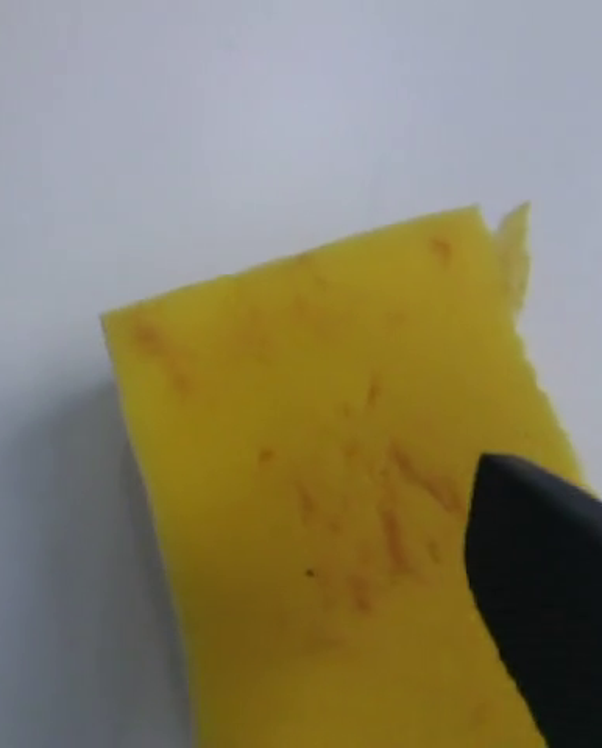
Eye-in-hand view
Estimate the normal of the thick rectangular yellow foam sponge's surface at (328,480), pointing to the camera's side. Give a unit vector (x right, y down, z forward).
[0.05, -0.17, -0.98]

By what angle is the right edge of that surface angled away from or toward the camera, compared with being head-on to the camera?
5° away from the camera.

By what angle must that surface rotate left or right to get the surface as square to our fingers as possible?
Turn it 6° right.

